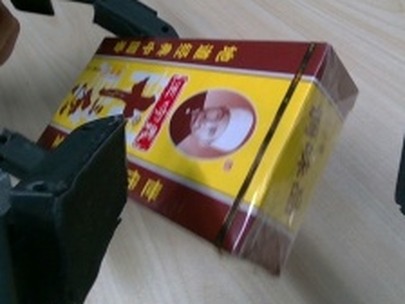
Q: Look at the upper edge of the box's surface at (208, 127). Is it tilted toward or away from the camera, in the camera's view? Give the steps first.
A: Normal (right, down, forward): x=-0.57, y=-0.41, z=-0.71
Result: away from the camera
